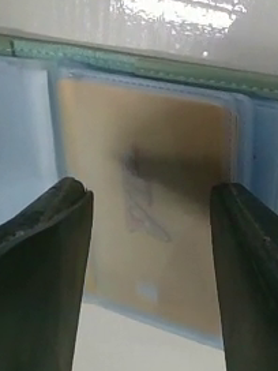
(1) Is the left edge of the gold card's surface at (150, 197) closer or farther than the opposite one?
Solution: farther
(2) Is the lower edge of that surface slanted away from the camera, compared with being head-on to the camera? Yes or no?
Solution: yes
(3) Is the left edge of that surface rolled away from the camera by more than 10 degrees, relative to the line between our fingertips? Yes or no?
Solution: yes
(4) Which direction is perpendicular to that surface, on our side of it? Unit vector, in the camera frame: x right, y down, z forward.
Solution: [-0.44, 0.49, -0.75]
